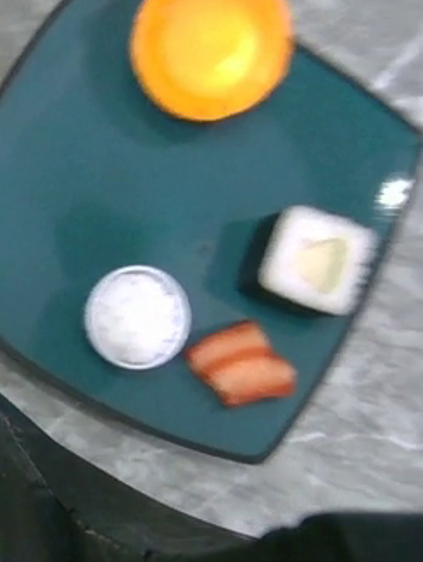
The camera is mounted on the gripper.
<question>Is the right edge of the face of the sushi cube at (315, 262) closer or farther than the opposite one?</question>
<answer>Farther</answer>
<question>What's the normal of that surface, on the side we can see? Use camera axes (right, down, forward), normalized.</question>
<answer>x=0.42, y=-0.08, z=-0.90</answer>
